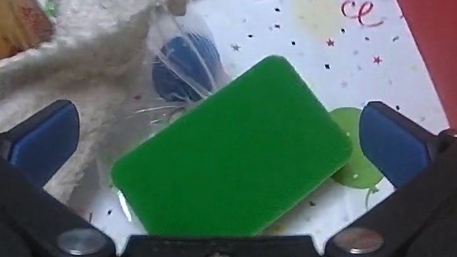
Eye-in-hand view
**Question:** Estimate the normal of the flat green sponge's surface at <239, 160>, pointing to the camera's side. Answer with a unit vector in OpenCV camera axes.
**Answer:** (0.04, -0.19, -0.98)

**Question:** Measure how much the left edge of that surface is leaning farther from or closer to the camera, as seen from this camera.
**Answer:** 4 degrees closer to the camera

